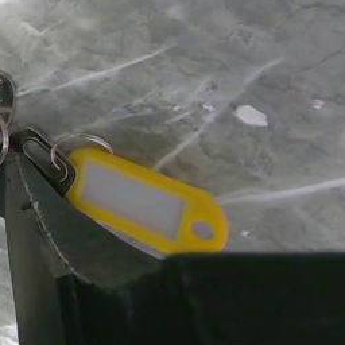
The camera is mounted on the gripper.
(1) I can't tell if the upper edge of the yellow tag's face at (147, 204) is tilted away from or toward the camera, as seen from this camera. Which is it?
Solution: Toward
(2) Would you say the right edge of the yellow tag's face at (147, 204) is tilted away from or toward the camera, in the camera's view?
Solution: Toward
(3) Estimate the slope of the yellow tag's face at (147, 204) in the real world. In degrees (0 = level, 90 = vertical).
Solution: 20 degrees
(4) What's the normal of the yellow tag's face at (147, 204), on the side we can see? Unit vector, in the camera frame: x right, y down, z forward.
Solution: x=-0.29, y=0.33, z=-0.90
